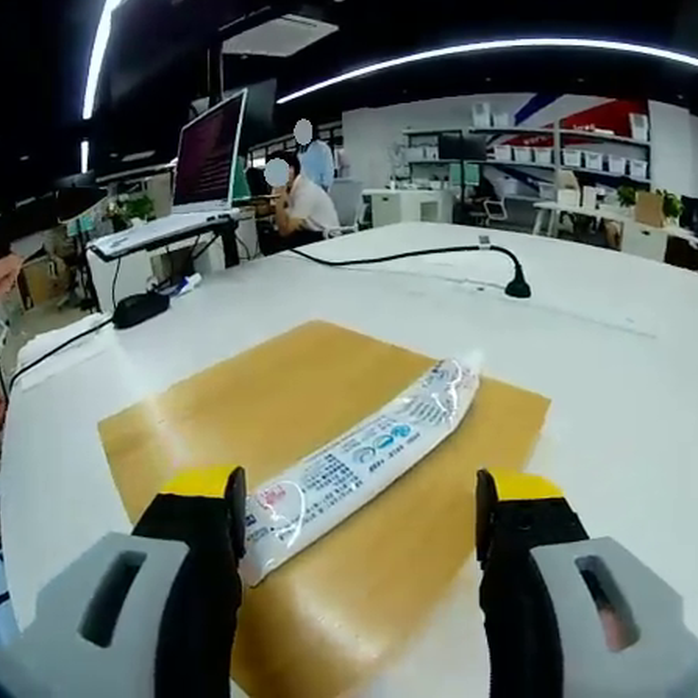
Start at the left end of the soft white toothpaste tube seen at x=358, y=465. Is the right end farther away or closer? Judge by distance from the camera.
farther away

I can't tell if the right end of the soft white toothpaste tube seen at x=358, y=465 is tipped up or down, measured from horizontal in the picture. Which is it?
up

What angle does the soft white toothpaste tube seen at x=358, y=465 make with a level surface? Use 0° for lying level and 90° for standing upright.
2°

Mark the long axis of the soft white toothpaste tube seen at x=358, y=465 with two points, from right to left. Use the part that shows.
x=479, y=358 and x=226, y=558

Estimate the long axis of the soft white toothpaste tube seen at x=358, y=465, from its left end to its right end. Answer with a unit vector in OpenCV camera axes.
[0.72, -0.41, 0.56]

